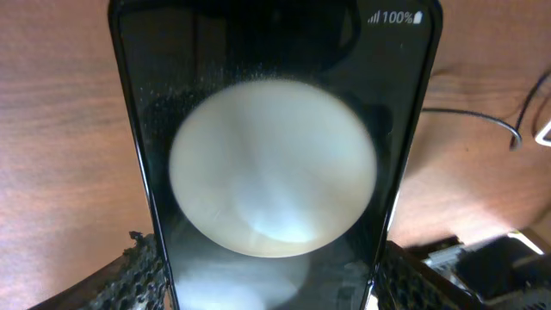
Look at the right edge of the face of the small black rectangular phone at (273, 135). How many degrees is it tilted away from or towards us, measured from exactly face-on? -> Towards by 1°
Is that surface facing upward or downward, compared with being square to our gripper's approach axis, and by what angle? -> Up by 2°
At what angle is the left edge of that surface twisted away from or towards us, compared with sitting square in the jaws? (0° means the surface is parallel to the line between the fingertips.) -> 0°
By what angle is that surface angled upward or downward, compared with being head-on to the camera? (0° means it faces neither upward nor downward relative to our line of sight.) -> Down by 20°
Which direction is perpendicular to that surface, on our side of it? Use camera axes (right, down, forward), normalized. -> [-0.01, 0.41, -0.91]
